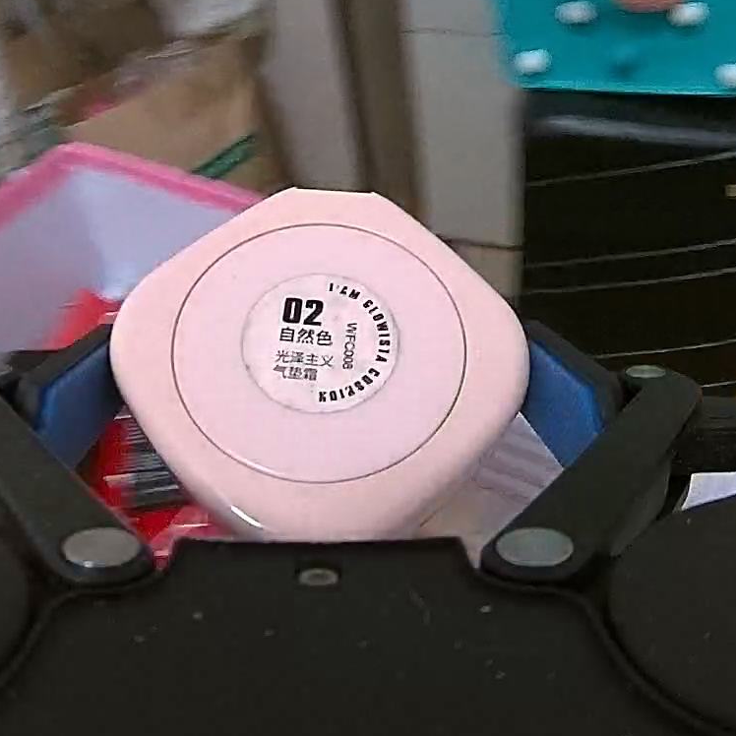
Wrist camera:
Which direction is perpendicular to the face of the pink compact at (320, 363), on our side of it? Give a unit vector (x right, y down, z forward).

[0.04, -0.41, -0.91]

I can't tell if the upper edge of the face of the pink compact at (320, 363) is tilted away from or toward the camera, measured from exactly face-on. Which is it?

Away.

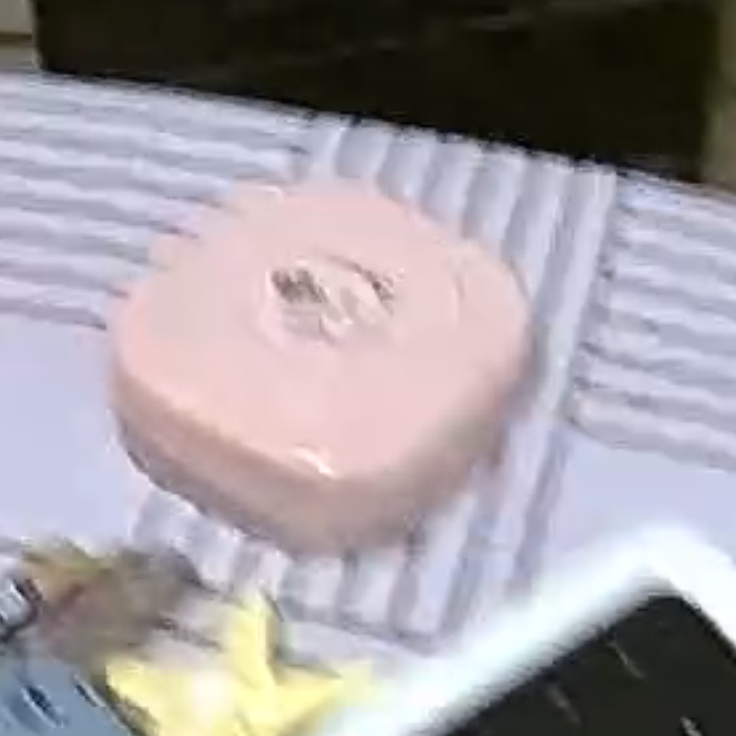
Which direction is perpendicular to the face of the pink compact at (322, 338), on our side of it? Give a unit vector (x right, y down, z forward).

[0.03, -0.63, -0.77]

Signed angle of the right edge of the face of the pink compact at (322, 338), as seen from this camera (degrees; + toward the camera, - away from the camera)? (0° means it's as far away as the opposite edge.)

0

